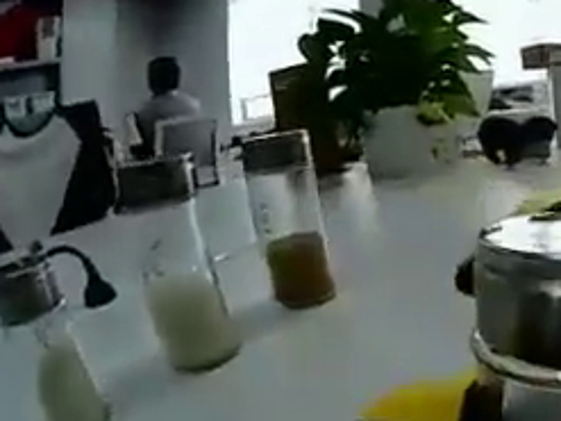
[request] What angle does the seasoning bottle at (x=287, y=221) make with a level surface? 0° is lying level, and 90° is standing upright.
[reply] 89°
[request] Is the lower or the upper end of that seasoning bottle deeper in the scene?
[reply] lower
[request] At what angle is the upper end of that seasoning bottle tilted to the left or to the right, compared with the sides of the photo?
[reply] left by 11°
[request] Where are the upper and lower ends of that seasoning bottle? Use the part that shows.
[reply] (x=273, y=133) and (x=307, y=307)
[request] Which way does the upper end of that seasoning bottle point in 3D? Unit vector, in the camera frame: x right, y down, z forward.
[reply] [-0.19, -0.97, -0.17]
